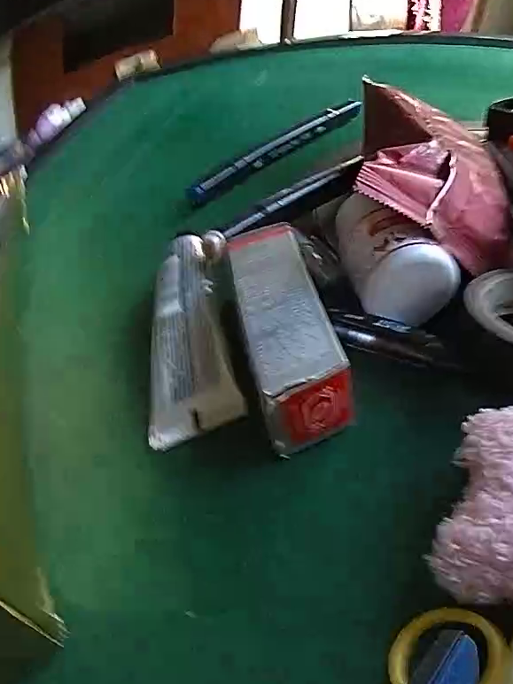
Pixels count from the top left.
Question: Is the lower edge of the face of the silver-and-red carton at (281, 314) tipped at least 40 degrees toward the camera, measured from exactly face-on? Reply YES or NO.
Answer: YES

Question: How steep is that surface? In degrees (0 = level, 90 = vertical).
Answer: 7 degrees

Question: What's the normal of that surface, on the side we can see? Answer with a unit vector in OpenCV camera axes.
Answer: x=-0.11, y=-0.74, z=-0.66

